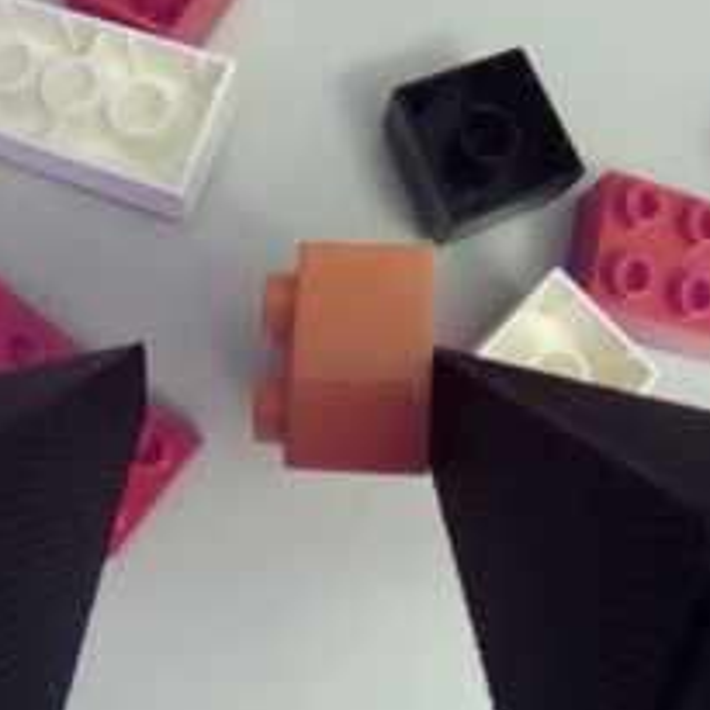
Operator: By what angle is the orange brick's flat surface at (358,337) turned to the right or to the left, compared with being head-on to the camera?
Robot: 8 degrees to the right
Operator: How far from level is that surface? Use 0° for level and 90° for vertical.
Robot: 3 degrees
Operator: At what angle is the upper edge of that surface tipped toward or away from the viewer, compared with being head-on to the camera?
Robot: 5 degrees away from the viewer
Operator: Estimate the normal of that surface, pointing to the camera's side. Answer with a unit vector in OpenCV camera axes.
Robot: (0.13, -0.07, -0.99)
